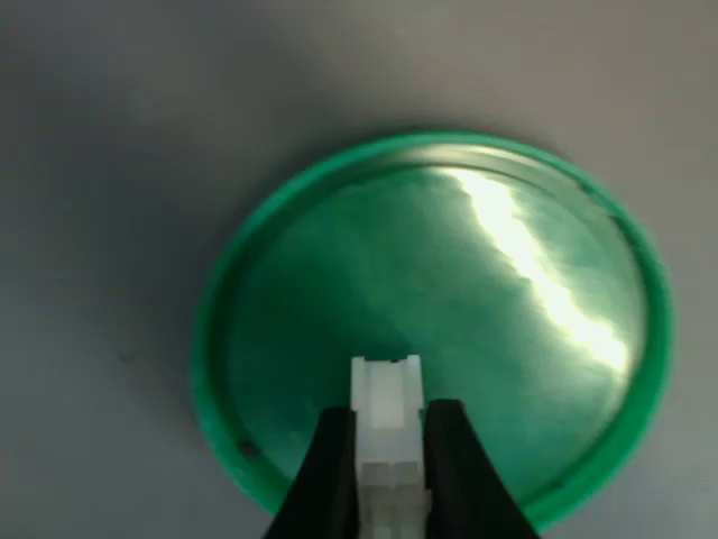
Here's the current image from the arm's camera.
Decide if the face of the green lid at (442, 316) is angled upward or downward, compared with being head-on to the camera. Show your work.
Normal (right, down, forward): (0.02, 0.35, -0.94)
Result: down
